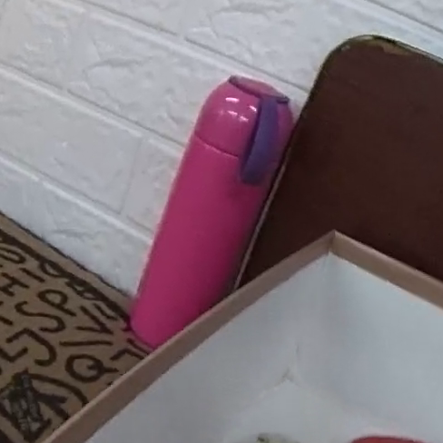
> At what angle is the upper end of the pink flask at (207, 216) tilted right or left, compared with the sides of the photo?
21° right
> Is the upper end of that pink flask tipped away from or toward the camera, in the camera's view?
toward
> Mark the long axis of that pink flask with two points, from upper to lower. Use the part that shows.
(262, 82) and (160, 352)
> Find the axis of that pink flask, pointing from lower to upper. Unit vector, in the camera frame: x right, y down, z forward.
x=0.33, y=-0.86, z=-0.39
